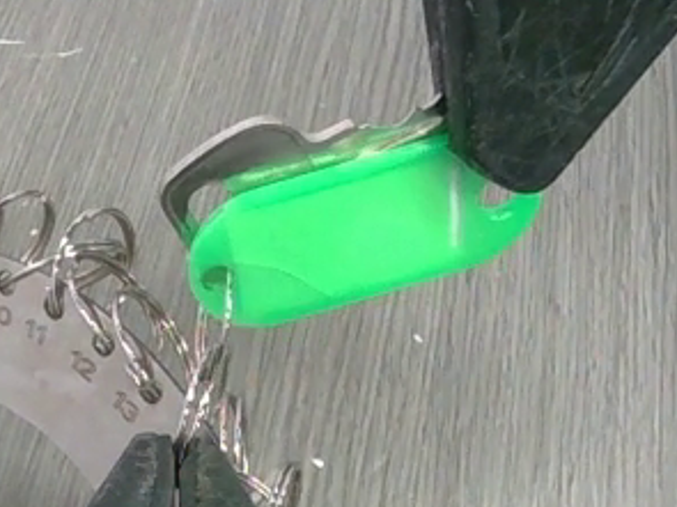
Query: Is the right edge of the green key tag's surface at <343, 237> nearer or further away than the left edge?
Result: Further away
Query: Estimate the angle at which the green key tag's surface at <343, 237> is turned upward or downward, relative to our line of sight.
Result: 27 degrees downward
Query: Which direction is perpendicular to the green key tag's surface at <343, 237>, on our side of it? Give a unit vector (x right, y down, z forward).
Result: x=0.28, y=0.45, z=-0.85
